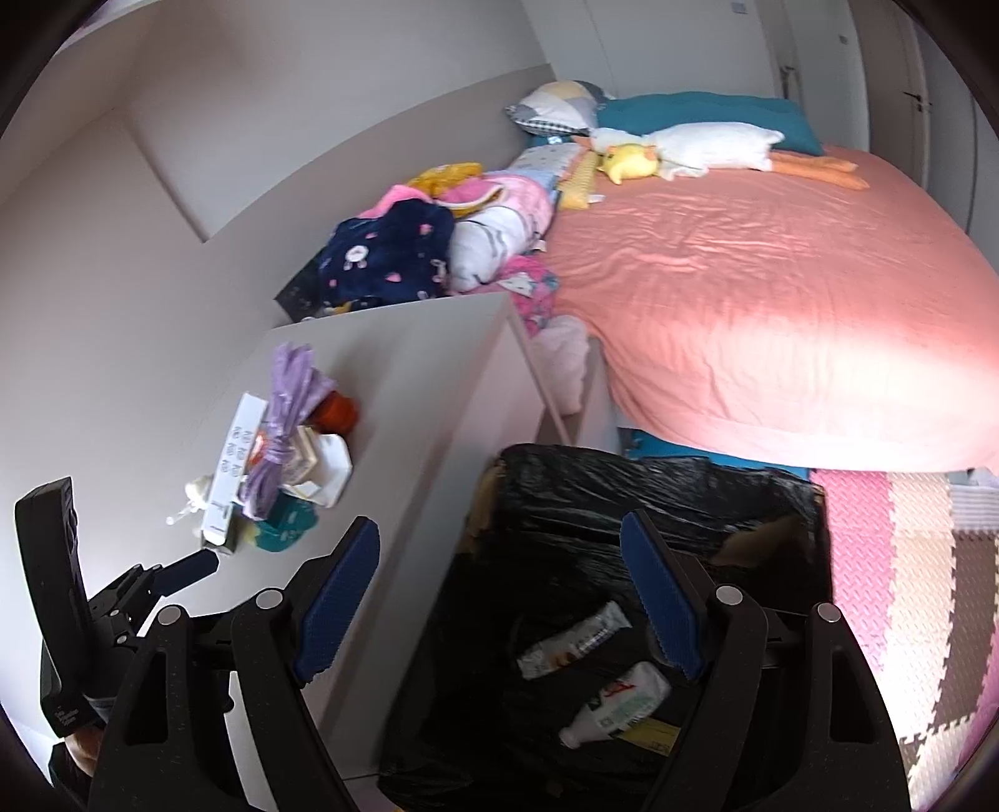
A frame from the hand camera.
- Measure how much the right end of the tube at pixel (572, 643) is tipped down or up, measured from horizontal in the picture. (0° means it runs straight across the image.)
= 29 degrees up
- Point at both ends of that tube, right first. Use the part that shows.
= (623, 612) and (518, 671)
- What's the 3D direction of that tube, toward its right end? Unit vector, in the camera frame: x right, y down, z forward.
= (0.85, -0.53, 0.04)
